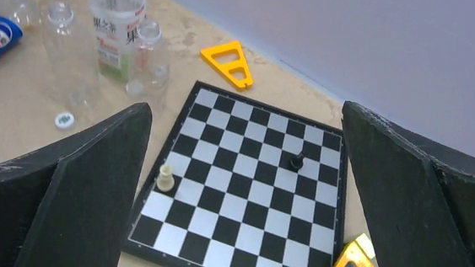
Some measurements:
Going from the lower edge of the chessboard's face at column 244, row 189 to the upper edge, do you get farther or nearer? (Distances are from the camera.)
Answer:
Farther
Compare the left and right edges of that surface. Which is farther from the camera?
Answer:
Right
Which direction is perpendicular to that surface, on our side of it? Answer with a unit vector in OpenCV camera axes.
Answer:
[0.18, -0.51, -0.84]
